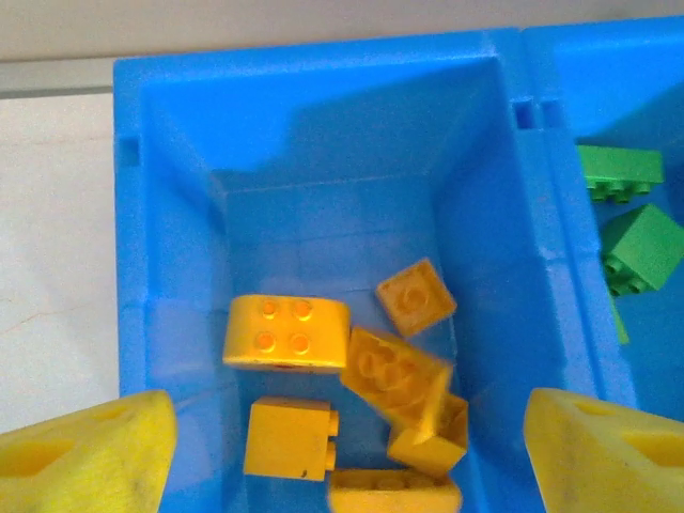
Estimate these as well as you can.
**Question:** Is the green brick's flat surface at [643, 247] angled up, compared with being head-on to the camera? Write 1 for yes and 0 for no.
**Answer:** 1

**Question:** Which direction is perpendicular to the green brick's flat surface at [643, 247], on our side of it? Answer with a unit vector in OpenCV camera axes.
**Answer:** [0.04, -0.15, -0.99]

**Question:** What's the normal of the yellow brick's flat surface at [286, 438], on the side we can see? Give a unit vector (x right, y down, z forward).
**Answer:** [0.00, -0.14, -0.99]

